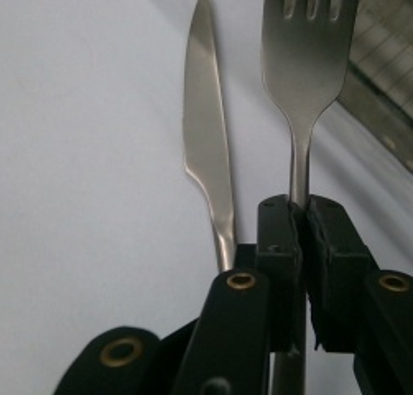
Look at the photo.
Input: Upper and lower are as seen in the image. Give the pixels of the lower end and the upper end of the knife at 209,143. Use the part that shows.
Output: 226,270 and 190,1
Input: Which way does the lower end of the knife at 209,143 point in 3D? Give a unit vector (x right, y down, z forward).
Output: [0.12, 0.97, -0.23]
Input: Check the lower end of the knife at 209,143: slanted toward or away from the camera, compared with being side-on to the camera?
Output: toward
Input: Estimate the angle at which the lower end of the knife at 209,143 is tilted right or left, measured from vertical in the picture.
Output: 8 degrees right
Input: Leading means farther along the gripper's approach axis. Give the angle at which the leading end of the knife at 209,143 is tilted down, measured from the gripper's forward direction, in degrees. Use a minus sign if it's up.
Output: -60
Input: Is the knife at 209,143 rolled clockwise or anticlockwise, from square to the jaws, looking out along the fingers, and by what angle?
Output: 11 degrees anticlockwise
